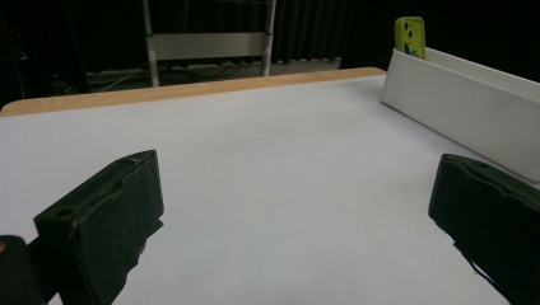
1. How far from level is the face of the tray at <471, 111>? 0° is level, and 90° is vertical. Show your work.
Normal (right, down, forward): x=-0.84, y=0.28, z=-0.46
Up: x=0.11, y=-0.81, z=-0.58
Result: 87°
